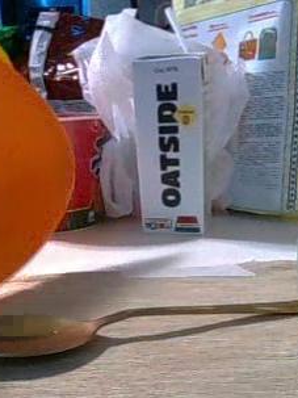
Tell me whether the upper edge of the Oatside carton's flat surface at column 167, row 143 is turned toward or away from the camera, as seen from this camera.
Toward
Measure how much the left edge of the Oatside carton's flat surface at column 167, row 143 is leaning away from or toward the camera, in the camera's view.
14 degrees away
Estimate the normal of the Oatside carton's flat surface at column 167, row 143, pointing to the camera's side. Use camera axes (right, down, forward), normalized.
(-0.27, 0.29, -0.92)
